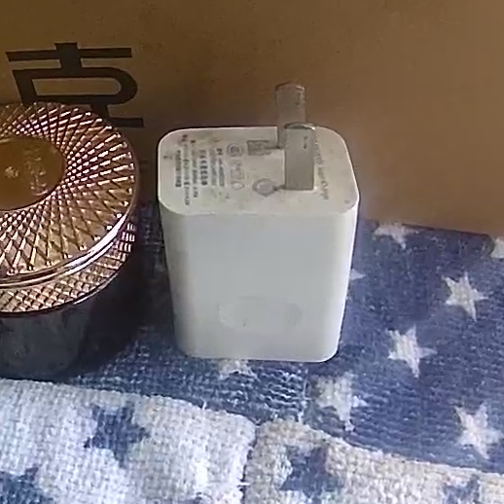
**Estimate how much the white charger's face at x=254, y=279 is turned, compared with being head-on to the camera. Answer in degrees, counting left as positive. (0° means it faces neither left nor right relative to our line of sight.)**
-3

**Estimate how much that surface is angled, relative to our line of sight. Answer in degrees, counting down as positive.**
48

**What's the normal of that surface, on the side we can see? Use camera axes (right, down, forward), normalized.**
[0.04, 0.71, -0.70]

